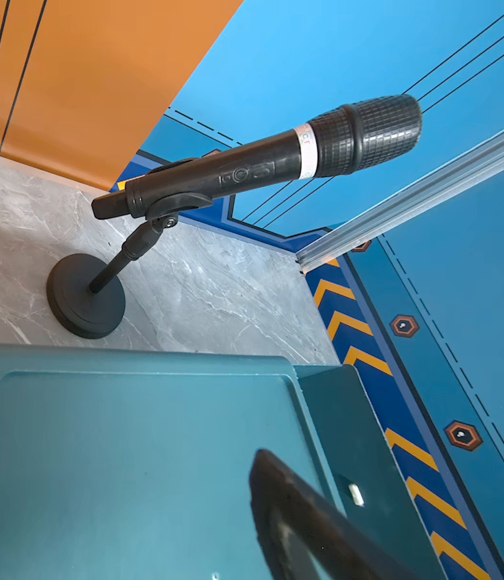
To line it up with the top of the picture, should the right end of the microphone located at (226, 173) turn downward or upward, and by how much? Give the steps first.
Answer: Ends: right (422, 118); left (93, 210)
Result: Turn it 16 degrees downward.
